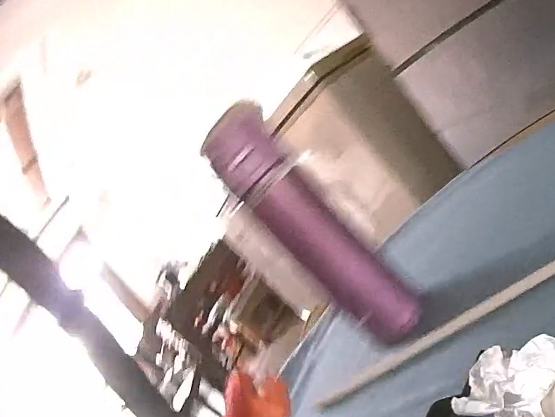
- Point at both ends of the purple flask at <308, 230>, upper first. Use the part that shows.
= <217, 121> and <412, 331>
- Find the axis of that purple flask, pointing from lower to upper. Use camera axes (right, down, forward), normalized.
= x=-0.70, y=-0.71, z=-0.06
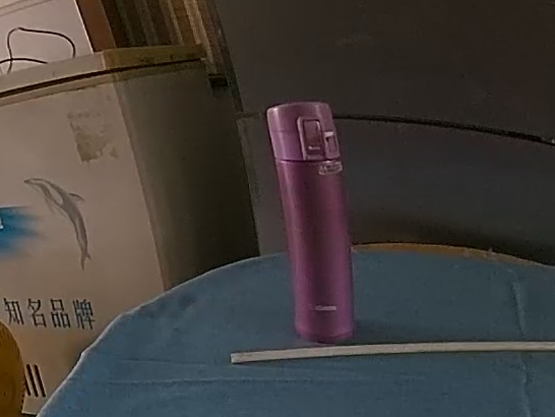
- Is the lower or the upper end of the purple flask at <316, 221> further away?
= Lower
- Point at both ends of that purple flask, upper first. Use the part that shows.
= <294, 102> and <327, 342>
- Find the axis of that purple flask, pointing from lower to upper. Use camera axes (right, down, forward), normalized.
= x=-0.11, y=-0.96, z=-0.27
